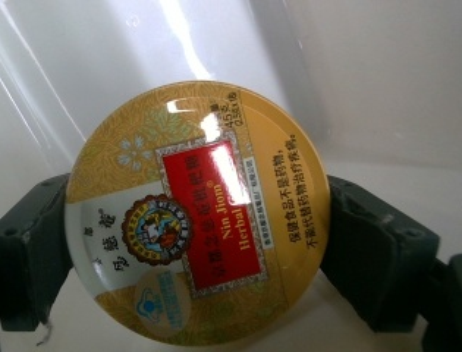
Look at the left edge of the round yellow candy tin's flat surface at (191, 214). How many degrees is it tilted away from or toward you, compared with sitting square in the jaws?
3° toward.
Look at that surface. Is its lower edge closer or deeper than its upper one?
Deeper.
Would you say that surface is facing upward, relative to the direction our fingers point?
Yep.
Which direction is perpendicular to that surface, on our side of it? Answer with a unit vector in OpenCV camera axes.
(0.25, 0.14, -0.96)
